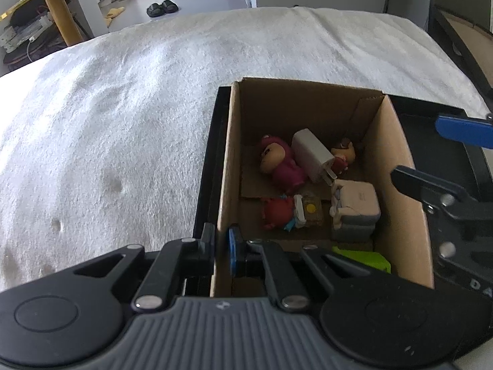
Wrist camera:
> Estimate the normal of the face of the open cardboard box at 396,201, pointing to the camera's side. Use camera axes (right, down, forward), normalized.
[-1.00, -0.05, 0.00]
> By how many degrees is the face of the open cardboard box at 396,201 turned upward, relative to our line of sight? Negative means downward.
1
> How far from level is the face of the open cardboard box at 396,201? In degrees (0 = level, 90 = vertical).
86 degrees.
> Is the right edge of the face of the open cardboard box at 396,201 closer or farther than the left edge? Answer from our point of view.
Closer.
